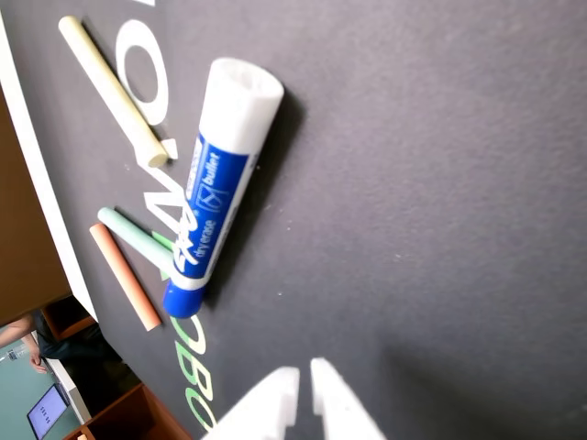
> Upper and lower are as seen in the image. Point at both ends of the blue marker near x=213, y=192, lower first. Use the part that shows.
x=178, y=317 and x=248, y=62
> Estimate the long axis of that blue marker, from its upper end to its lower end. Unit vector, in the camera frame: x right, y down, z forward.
(-0.36, 0.67, 0.65)
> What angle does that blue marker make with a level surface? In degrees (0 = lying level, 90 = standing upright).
0°
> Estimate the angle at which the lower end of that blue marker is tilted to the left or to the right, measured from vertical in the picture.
15° to the left
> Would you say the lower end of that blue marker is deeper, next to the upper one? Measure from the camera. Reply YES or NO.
YES
